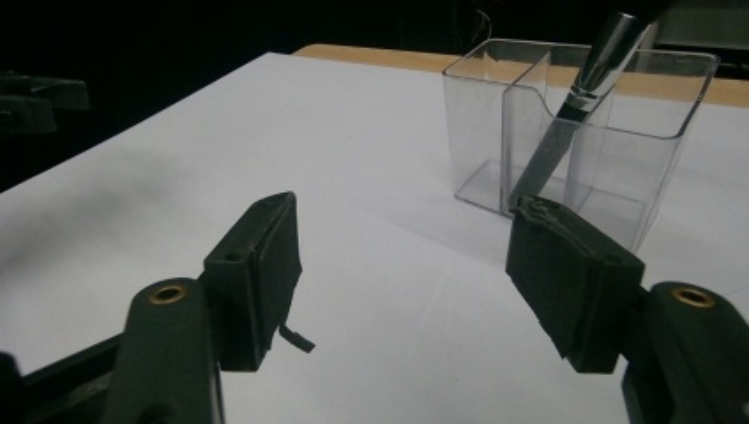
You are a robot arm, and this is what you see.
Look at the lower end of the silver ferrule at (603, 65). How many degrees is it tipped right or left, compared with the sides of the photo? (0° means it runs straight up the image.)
32° left.
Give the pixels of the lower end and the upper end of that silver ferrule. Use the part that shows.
(576, 107) and (634, 17)
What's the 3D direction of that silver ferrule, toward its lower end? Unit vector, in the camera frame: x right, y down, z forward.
(-0.26, 0.75, 0.61)
